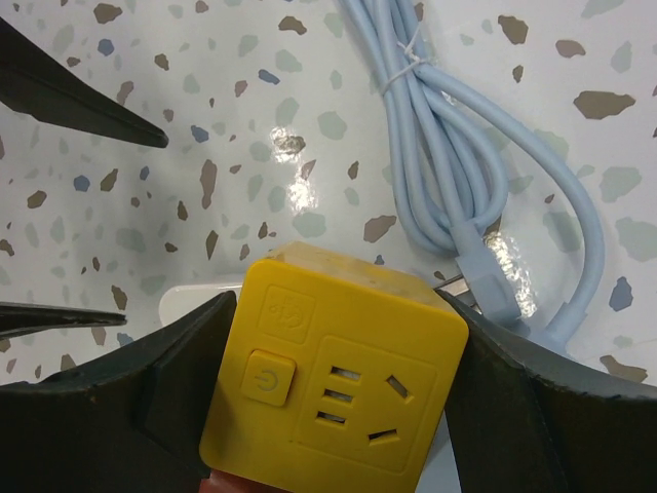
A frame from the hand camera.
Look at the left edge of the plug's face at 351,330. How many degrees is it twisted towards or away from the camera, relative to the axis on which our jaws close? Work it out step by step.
Normal (right, down, forward): [-0.02, 0.02, -1.00]
Line between the fingertips: [1.00, 0.00, -0.02]
Result: 0°
